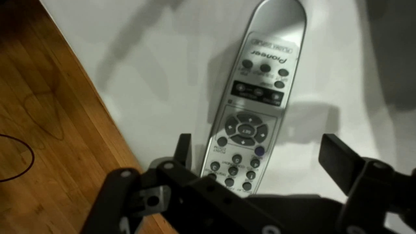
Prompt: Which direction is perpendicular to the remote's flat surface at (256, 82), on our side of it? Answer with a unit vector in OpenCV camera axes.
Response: x=-0.12, y=0.19, z=-0.97

